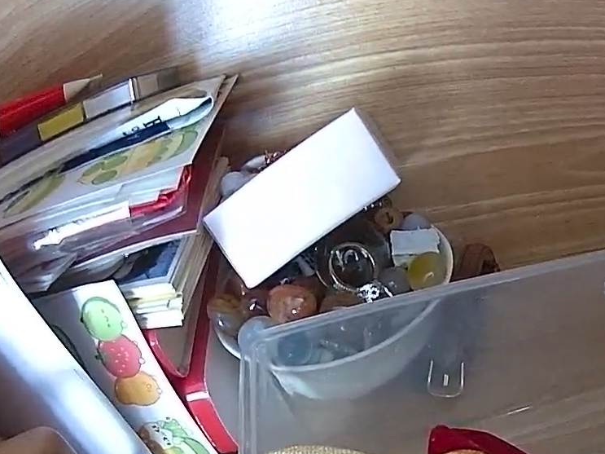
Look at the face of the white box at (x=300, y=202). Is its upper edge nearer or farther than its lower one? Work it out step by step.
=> Normal (right, down, forward): (-0.13, 0.29, -0.95)
Result: Nearer
